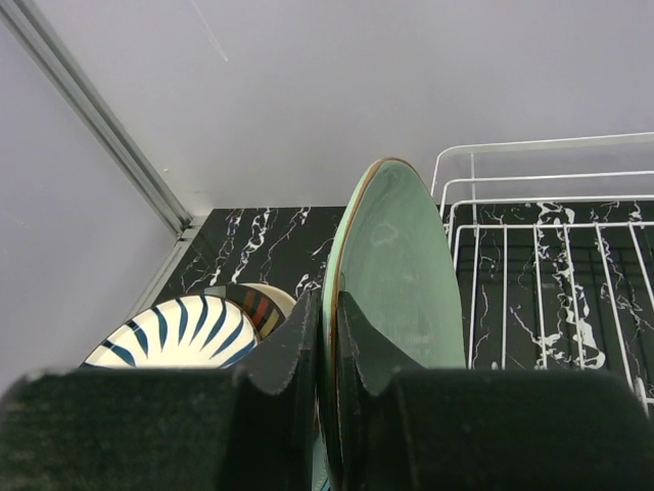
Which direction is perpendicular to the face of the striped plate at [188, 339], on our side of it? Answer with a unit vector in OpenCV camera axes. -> [-0.33, -0.64, -0.69]
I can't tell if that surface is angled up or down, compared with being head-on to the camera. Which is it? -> up
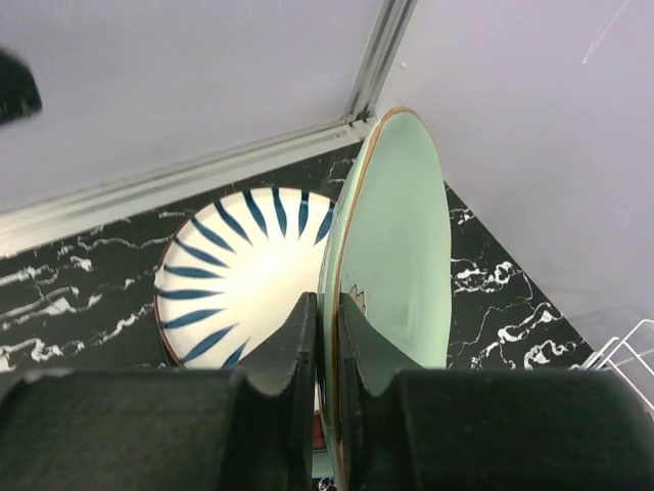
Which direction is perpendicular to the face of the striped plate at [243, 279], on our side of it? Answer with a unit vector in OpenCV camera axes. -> [0.25, -0.53, -0.81]
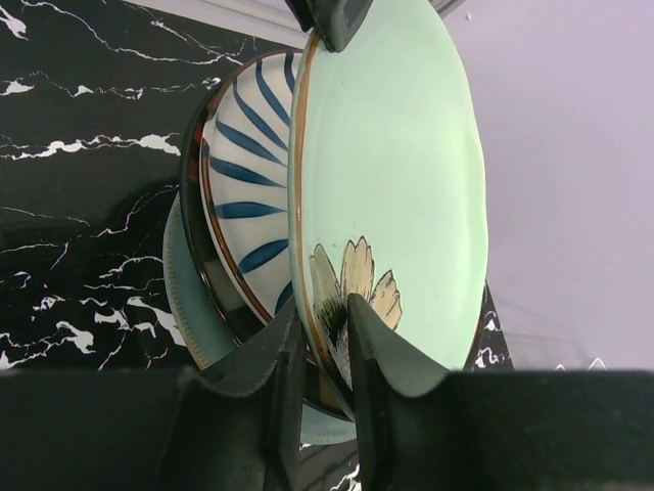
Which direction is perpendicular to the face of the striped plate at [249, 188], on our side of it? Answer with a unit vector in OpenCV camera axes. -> [0.62, -0.33, -0.71]
